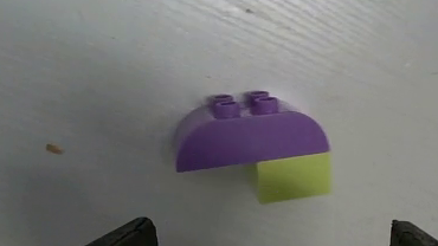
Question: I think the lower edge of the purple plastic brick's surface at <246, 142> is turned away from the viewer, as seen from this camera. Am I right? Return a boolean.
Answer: True

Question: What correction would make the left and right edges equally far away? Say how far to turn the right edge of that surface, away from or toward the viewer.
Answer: Turn it 11 degrees toward the viewer

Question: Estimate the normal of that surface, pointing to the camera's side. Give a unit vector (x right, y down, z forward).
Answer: (0.12, 0.19, -0.97)

